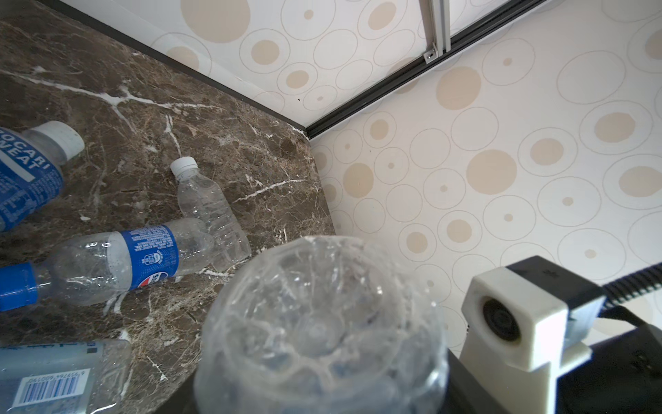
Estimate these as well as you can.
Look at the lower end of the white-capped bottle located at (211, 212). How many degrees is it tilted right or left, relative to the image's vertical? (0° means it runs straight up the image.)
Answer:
Right by 32 deg.
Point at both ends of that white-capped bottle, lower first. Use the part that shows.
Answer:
(242, 260) and (178, 158)
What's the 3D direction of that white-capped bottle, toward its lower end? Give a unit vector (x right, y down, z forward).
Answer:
x=0.55, y=0.83, z=0.03
